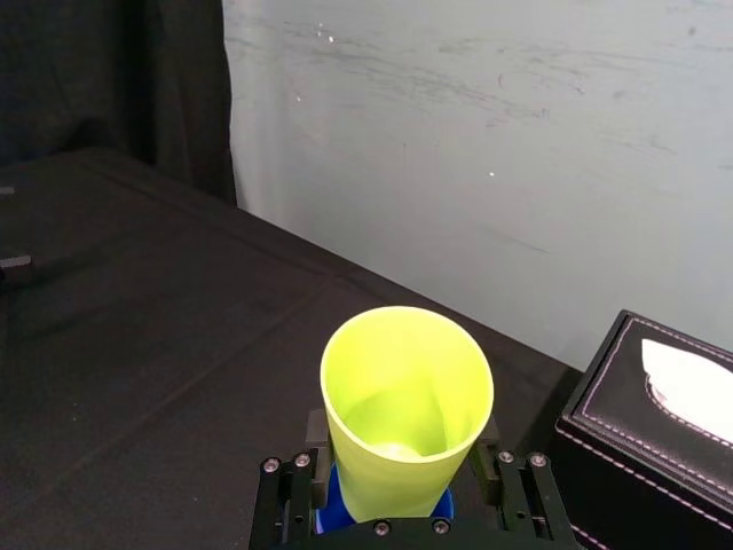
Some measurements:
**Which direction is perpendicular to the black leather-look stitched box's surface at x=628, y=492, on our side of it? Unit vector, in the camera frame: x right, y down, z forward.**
[-0.64, 0.43, -0.63]

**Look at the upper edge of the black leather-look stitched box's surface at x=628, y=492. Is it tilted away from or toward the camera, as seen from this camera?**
Toward.

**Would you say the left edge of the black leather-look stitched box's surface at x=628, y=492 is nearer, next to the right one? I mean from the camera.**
No.

